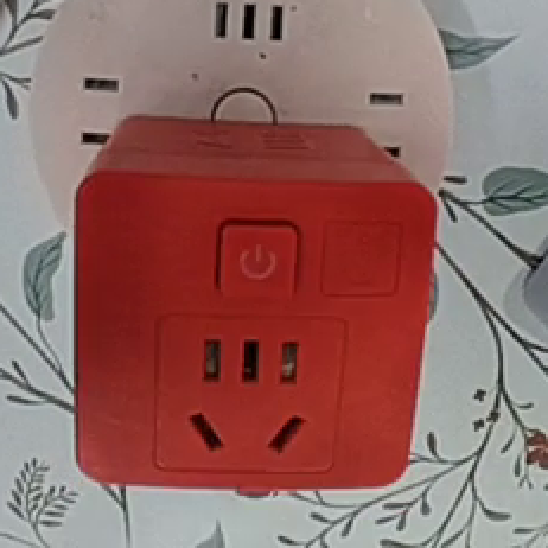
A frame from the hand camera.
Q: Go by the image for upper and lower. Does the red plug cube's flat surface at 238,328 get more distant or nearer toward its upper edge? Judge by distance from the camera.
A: Nearer
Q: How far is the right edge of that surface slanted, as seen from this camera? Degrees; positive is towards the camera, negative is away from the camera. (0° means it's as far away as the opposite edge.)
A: -5
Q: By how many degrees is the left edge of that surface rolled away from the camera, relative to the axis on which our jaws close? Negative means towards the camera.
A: -6
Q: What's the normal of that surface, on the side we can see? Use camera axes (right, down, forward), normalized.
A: [0.11, 0.39, -0.92]
